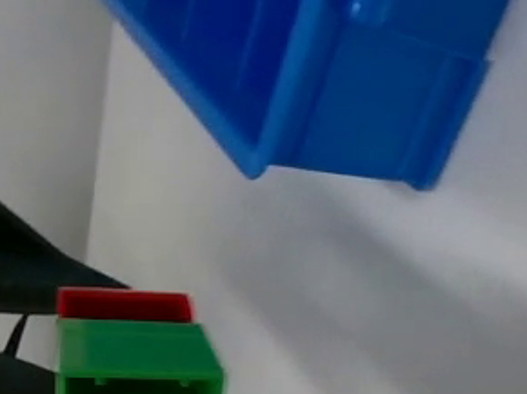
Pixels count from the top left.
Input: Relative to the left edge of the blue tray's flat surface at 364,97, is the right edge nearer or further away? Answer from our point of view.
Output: further away
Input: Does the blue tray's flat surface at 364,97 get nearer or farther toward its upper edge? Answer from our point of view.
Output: nearer
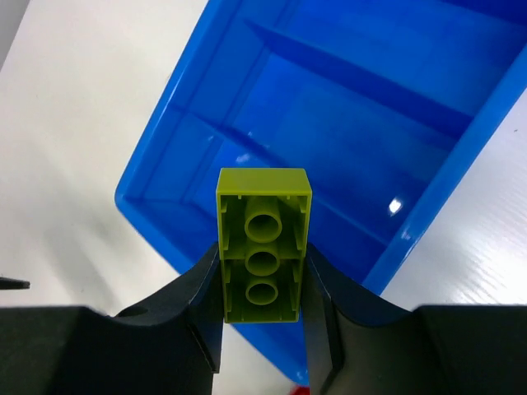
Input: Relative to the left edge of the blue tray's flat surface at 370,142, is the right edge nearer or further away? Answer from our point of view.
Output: nearer
